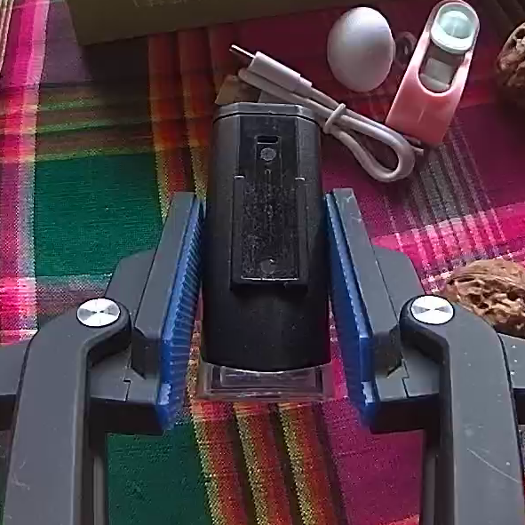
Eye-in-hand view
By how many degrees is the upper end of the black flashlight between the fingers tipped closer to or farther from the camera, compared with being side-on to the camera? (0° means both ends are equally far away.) 18° farther
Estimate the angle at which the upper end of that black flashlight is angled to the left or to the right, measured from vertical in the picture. 2° right
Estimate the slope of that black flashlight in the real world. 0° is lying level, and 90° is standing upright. 3°
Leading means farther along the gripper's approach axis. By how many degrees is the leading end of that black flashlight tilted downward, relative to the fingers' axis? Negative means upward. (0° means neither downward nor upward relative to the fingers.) -39
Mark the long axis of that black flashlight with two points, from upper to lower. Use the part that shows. x=272, y=103 and x=261, y=401
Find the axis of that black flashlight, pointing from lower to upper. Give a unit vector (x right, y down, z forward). x=0.04, y=-0.96, z=0.27
